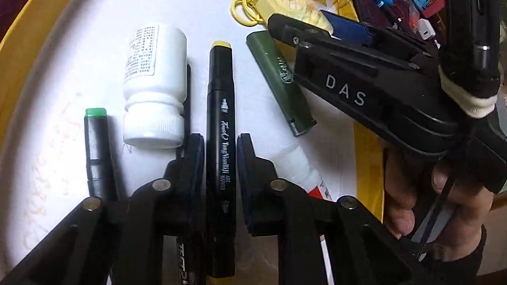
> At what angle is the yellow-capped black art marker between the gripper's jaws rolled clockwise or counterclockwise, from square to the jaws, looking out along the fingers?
0 degrees
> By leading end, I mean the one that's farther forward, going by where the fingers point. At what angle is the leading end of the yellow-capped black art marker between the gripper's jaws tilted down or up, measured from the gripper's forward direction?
Up by 48 degrees
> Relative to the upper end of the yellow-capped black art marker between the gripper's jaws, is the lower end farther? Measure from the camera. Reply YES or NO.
NO
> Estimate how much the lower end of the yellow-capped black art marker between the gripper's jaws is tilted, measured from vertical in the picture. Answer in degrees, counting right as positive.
0
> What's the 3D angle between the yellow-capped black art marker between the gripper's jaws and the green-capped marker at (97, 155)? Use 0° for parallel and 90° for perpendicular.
14 degrees
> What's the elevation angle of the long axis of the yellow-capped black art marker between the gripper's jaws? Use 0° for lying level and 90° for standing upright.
1 degree
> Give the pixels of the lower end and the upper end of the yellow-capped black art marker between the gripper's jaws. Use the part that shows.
(221, 278) and (220, 42)
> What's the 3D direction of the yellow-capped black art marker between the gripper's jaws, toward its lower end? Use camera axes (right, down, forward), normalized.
[0.05, 0.98, -0.20]
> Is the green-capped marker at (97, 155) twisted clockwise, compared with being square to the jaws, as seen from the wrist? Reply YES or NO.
NO
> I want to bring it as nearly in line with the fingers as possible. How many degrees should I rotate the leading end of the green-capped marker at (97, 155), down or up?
Turn it down by 52 degrees
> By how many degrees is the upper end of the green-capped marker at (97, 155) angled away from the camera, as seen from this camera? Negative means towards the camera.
9
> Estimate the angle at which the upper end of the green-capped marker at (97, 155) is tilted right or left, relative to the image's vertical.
Left by 7 degrees
